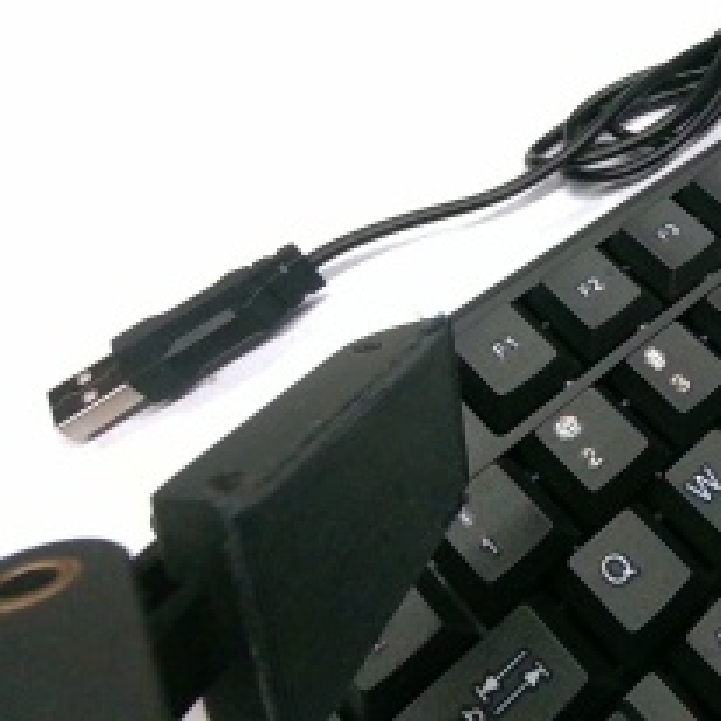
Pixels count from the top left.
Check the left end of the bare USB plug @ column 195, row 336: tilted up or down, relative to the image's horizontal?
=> Down
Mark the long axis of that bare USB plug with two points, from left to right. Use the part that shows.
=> column 56, row 424 and column 312, row 262
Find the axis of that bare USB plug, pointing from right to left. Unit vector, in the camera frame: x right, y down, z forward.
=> [-0.79, 0.62, -0.04]
